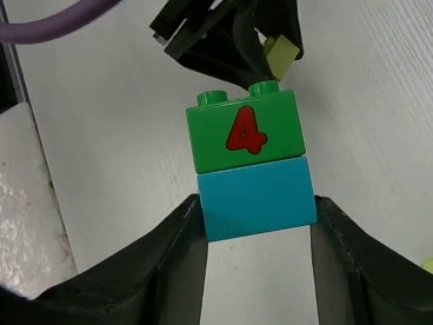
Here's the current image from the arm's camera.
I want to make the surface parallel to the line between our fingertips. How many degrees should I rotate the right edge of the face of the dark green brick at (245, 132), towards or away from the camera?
turn it 2° towards the camera
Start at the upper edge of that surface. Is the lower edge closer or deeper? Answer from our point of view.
closer
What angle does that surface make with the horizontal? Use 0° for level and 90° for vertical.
18°
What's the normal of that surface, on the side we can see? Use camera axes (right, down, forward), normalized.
(-0.08, -0.08, -0.99)
